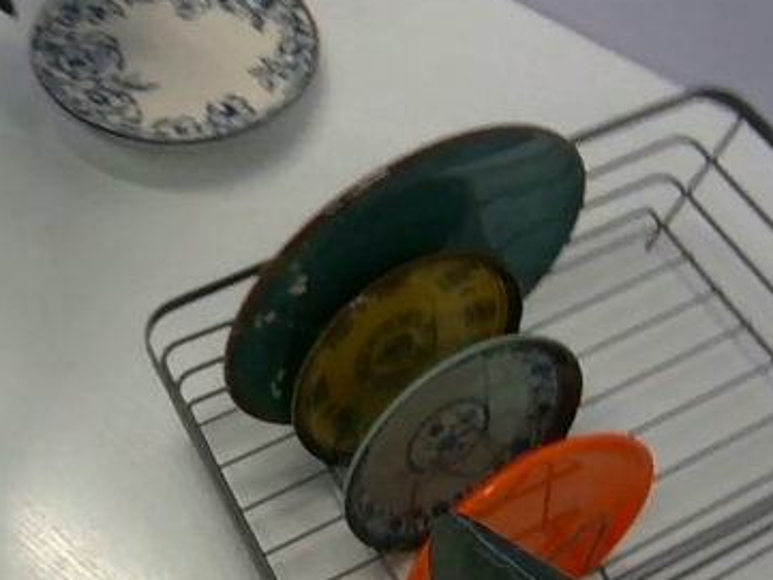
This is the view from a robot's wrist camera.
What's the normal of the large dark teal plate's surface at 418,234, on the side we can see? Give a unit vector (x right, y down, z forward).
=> x=0.49, y=0.71, z=-0.50
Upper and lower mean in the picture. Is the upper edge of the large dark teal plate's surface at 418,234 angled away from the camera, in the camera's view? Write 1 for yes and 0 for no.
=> 0
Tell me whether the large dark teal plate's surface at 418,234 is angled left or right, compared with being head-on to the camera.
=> Right
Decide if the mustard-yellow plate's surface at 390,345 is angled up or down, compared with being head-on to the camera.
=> Down
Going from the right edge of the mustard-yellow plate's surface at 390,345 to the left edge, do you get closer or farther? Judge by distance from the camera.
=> Closer
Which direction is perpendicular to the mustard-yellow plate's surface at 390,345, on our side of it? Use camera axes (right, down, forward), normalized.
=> x=0.52, y=0.50, z=-0.70
